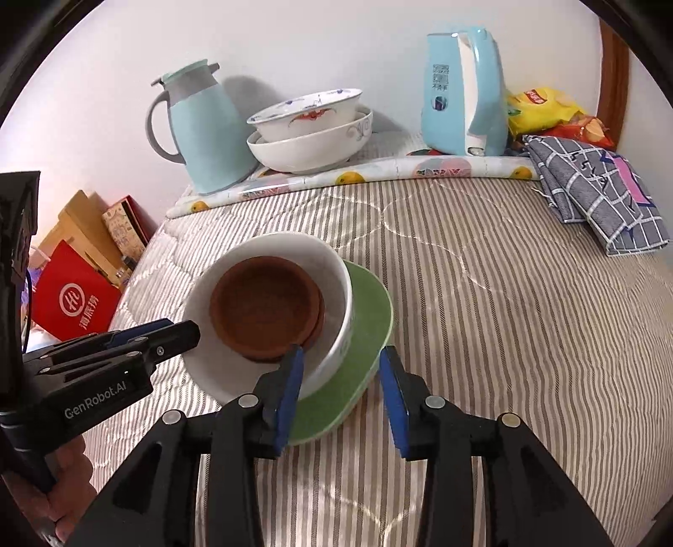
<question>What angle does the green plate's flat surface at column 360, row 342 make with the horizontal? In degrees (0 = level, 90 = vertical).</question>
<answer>6 deg</answer>
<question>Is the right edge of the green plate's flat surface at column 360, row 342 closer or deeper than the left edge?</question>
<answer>closer</answer>
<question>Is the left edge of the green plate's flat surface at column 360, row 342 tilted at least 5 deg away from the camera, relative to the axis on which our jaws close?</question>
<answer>yep</answer>
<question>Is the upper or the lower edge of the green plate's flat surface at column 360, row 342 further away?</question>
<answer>upper</answer>
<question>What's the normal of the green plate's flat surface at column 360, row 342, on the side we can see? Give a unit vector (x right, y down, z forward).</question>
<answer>(-0.29, -0.57, -0.77)</answer>
